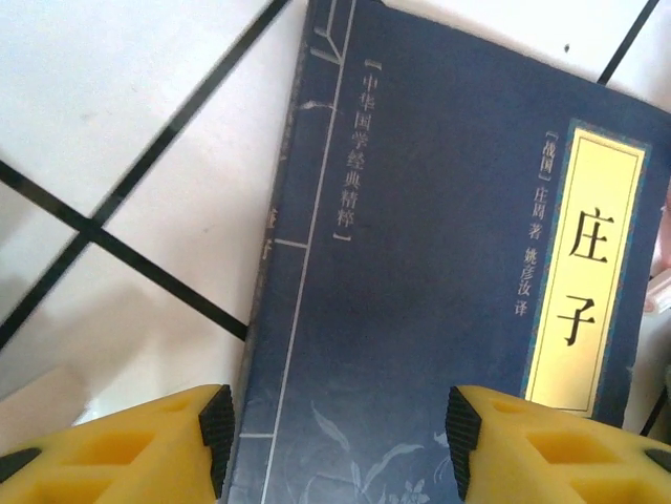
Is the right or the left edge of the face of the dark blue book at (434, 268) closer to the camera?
left
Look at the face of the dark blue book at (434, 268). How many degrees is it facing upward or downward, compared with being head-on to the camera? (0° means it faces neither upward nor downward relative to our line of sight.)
down by 4°
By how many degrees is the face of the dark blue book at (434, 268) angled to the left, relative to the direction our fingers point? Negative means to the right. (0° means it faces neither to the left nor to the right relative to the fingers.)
-18
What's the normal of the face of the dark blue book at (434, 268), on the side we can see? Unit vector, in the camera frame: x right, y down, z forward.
[0.28, 0.02, -0.96]
